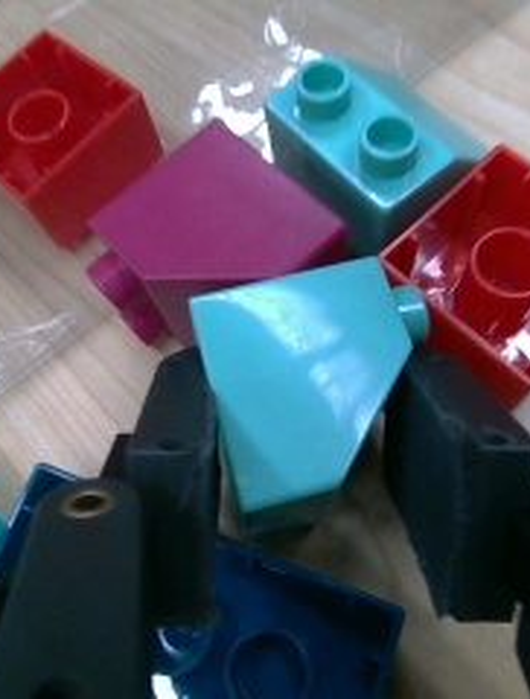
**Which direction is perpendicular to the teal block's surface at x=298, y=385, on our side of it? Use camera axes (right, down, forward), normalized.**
(0.00, -0.32, -0.95)

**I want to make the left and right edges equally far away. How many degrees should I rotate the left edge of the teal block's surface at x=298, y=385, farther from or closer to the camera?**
turn it 3 deg farther from the camera

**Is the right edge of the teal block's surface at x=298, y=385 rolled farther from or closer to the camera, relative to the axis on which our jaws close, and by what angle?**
2 deg closer

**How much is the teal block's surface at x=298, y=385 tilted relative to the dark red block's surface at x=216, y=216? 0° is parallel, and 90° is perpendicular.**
8 deg

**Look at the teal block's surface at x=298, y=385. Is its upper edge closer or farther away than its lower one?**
farther away

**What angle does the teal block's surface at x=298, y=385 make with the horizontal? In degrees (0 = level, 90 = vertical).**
7 deg

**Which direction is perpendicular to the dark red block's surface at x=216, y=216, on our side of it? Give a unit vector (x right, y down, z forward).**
(-0.13, -0.35, -0.93)

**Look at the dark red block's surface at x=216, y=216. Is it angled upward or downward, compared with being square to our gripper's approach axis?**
up

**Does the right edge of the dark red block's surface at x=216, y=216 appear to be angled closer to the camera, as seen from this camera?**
yes

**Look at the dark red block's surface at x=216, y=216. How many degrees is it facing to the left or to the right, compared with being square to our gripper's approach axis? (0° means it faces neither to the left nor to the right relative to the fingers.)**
12 deg left

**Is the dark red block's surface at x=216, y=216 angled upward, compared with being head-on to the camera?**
yes

